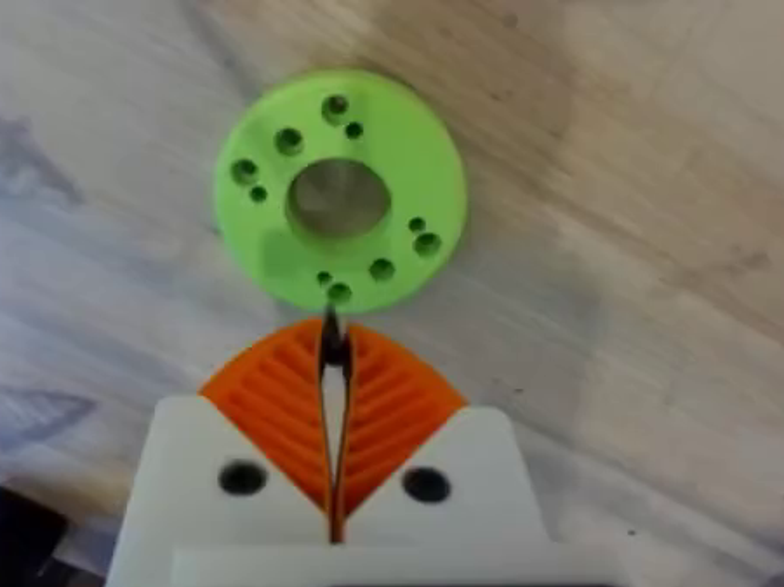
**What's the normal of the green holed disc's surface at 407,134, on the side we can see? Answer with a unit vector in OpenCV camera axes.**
[0.02, 0.51, -0.86]

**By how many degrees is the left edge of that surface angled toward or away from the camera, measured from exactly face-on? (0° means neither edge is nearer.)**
3 degrees toward.

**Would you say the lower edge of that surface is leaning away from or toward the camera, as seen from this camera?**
Away.

